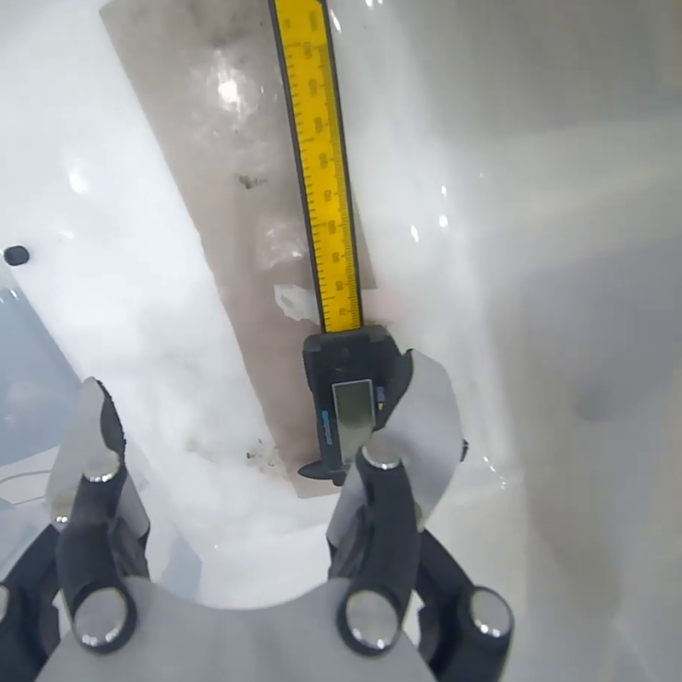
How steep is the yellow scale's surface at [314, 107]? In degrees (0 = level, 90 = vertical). 6 degrees.
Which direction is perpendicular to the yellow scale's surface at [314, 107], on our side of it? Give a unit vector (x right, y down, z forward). [0.16, 0.30, -0.94]
